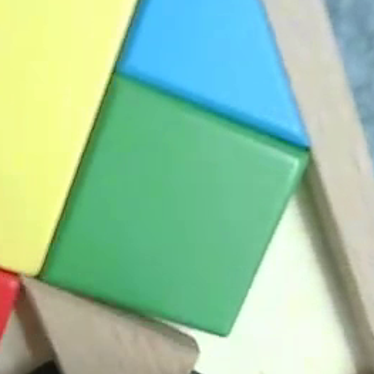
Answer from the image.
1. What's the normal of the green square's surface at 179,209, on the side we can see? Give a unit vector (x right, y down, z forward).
(0.22, 0.18, -0.96)
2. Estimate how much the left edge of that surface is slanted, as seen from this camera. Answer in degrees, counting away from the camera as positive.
-12
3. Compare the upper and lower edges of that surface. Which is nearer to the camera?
upper
